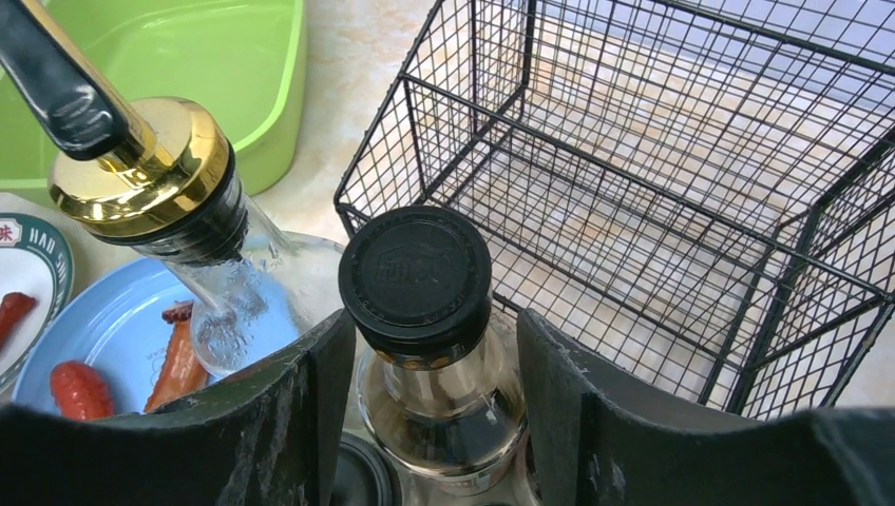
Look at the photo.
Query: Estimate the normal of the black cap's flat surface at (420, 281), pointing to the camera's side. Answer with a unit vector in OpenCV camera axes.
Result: [-0.01, -0.47, -0.88]
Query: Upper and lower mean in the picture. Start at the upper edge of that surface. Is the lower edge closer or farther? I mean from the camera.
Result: closer
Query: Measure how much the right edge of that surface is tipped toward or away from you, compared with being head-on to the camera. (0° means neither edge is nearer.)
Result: 4° toward me
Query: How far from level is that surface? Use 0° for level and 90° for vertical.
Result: 4°
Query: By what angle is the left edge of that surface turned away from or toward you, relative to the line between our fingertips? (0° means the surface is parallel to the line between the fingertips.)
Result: 1° away from me
